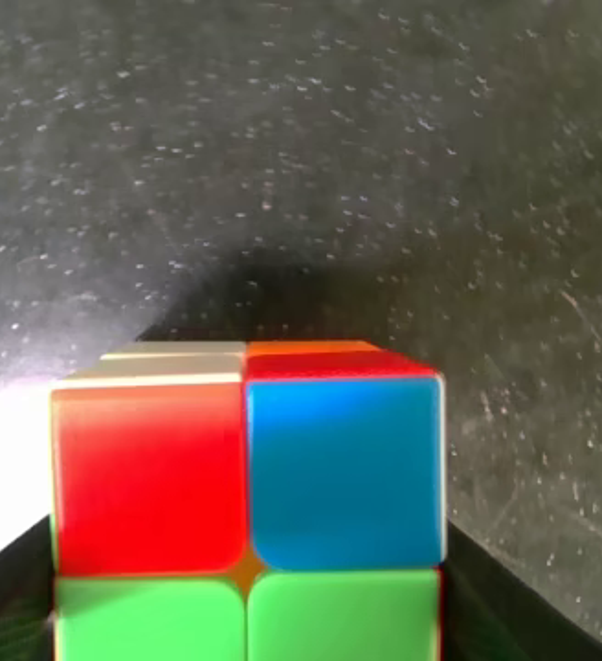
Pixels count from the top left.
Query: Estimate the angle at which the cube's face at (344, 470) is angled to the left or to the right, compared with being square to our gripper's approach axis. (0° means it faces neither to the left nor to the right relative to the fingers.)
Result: right by 2 deg
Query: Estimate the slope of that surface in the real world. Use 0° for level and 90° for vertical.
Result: 2 deg
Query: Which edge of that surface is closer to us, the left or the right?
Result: left
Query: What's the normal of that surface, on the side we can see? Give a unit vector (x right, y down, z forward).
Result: [0.11, 0.01, -0.99]
